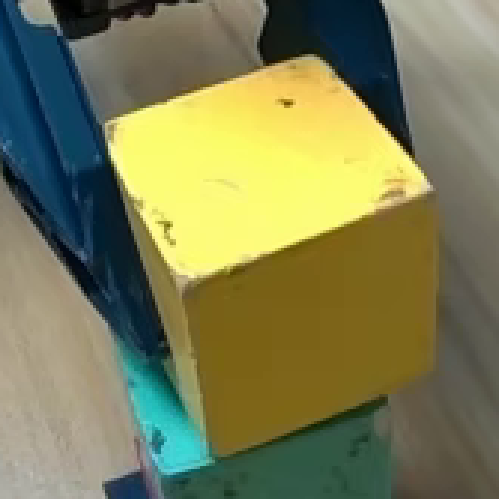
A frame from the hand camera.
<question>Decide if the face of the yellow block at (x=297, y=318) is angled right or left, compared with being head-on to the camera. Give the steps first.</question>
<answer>Normal (right, down, forward): (0.36, 0.54, -0.76)
Result: right</answer>
